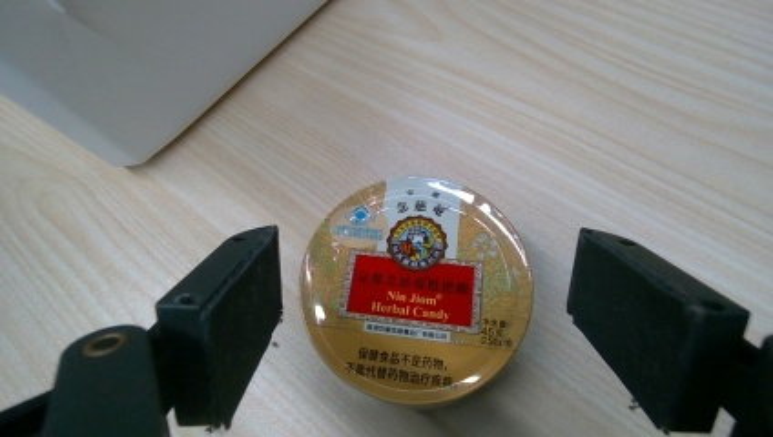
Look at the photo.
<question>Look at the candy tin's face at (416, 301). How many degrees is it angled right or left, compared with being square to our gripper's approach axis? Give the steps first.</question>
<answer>Normal (right, down, forward): x=-0.07, y=-0.39, z=-0.92
Fingers: x=-0.01, y=-0.31, z=0.95
Result: left by 6°</answer>
